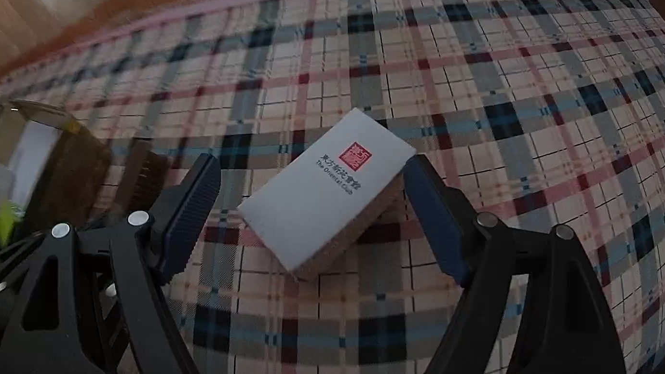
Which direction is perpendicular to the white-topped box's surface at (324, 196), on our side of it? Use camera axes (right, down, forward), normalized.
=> [-0.17, -0.33, -0.93]
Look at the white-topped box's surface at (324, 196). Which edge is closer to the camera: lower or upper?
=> The lower edge.
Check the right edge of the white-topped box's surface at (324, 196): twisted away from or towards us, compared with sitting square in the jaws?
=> Towards us.
